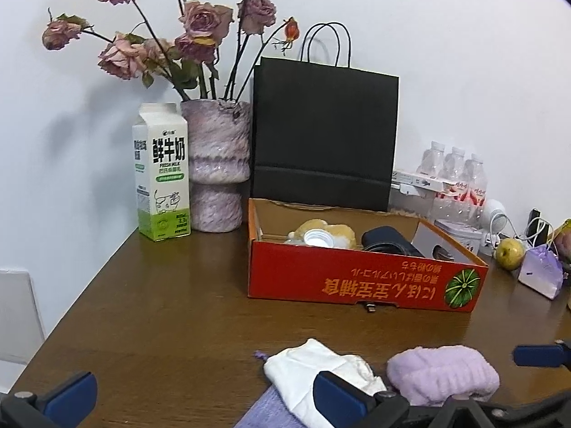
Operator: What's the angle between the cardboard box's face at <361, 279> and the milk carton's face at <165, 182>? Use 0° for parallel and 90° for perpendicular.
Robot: 38 degrees
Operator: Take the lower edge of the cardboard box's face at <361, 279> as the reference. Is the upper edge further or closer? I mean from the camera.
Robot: closer
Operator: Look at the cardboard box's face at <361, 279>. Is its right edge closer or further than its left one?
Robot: further
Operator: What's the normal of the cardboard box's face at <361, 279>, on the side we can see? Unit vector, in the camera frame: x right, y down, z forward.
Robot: [0.09, 0.30, -0.95]
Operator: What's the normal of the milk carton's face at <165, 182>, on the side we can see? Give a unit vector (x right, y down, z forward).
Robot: [0.69, 0.23, -0.69]
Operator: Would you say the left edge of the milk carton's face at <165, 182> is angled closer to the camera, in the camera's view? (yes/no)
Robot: yes
